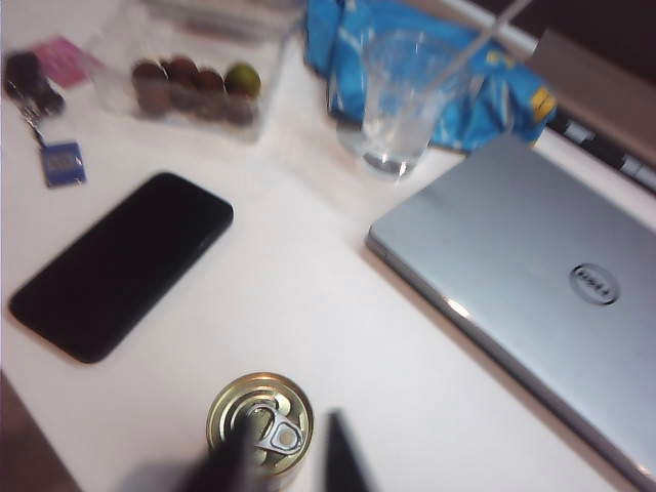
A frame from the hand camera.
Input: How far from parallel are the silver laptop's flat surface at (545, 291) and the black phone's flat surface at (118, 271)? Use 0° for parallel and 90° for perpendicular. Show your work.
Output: Normal (right, down, forward): x=0.14, y=-0.59, z=-0.79
Other normal: x=0.13, y=-0.58, z=-0.80
Result: 1°
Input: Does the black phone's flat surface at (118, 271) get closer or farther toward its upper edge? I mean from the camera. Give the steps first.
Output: Normal (right, down, forward): x=0.13, y=-0.58, z=-0.80
Result: farther
